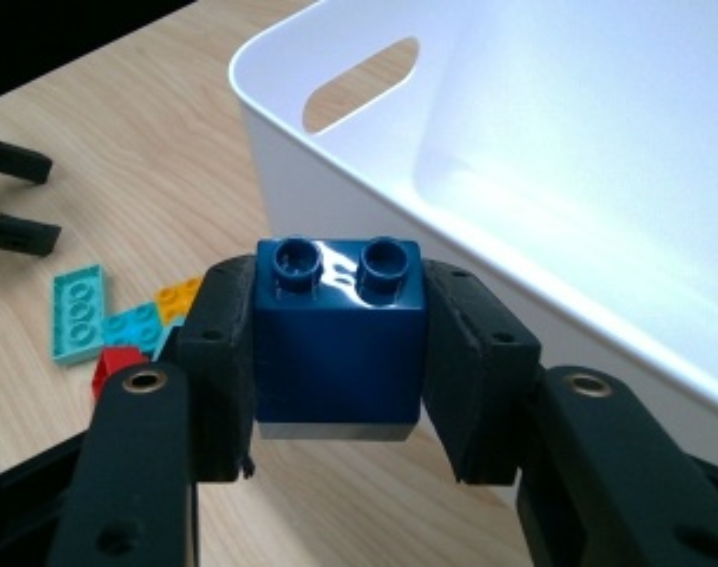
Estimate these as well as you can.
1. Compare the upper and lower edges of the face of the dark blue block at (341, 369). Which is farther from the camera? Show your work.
Normal (right, down, forward): [0.05, 0.34, -0.94]
Result: Lower
